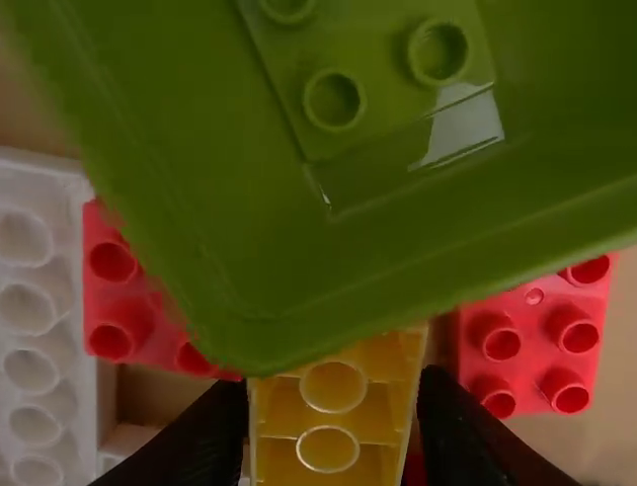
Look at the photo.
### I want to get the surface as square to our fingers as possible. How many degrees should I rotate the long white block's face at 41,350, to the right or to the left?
0 degrees

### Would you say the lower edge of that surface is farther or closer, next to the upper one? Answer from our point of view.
Farther

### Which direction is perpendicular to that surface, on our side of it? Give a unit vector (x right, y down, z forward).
(-0.03, 0.31, -0.95)

